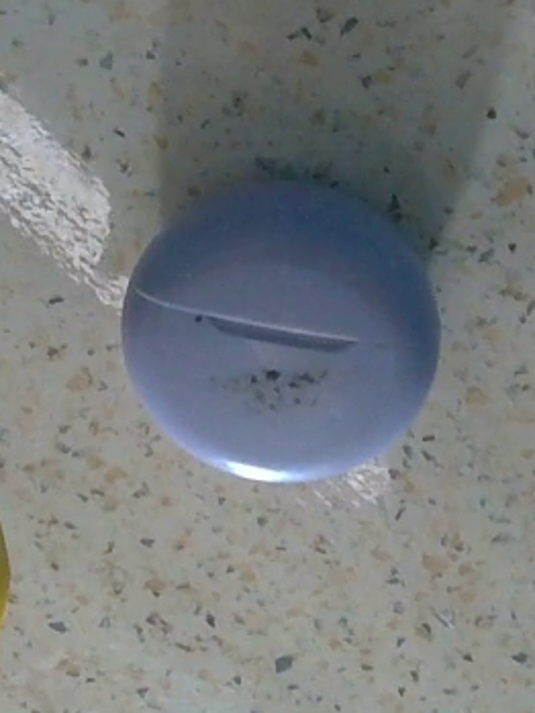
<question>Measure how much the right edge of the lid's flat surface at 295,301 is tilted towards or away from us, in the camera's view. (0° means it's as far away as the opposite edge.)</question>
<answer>towards us by 1°</answer>
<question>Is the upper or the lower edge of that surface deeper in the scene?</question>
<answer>the lower edge</answer>
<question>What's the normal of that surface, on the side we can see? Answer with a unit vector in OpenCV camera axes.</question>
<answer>x=-0.05, y=0.36, z=-0.93</answer>
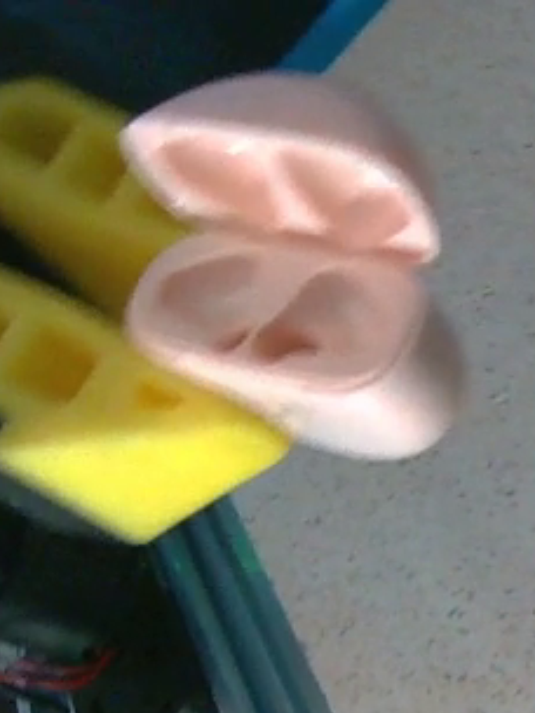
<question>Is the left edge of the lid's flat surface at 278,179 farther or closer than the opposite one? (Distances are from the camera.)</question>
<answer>farther</answer>
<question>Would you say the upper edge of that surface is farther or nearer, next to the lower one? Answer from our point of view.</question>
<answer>nearer</answer>
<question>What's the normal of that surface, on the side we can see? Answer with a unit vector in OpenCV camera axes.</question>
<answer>x=-0.53, y=0.75, z=-0.40</answer>
